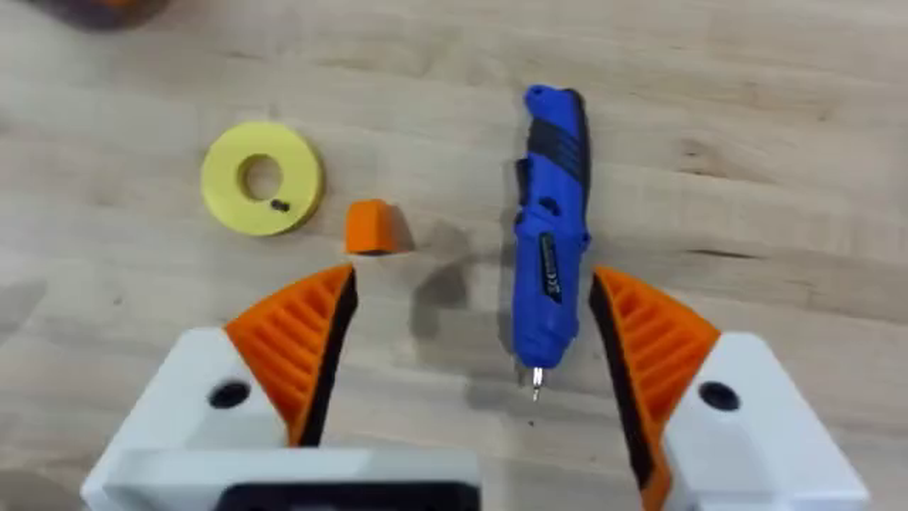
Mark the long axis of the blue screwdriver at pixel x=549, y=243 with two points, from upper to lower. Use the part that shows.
x=563, y=86 and x=536, y=399
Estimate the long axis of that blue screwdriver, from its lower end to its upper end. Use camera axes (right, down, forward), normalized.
[0.10, -0.99, 0.06]
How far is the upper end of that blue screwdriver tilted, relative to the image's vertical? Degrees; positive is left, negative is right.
-5
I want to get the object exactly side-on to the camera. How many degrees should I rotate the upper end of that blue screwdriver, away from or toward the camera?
Turn it toward the camera by 6 degrees.
